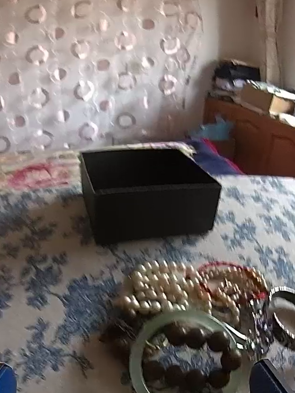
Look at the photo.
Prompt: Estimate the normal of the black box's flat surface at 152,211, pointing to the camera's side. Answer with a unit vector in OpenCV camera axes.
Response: x=0.29, y=0.44, z=-0.85

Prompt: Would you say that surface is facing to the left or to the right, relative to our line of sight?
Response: To the right.

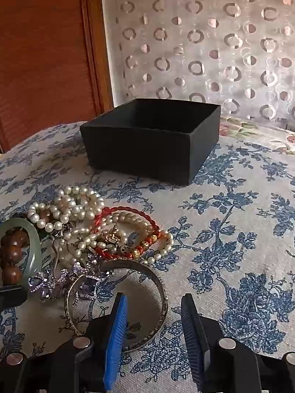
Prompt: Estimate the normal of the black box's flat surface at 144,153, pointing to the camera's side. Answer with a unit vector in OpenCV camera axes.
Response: x=-0.46, y=0.57, z=-0.68

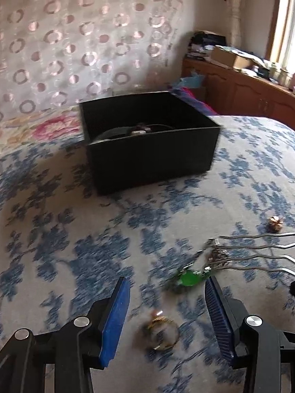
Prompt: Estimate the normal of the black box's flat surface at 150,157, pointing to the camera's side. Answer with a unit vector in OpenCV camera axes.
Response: x=0.35, y=0.65, z=-0.67

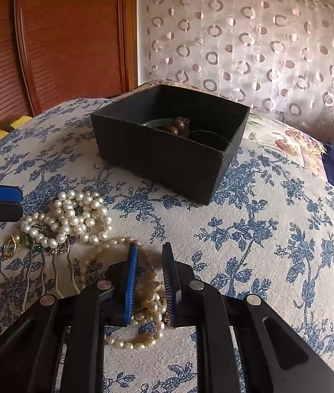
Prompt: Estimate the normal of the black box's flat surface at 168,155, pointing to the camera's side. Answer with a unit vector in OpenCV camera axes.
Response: x=-0.50, y=0.63, z=-0.59

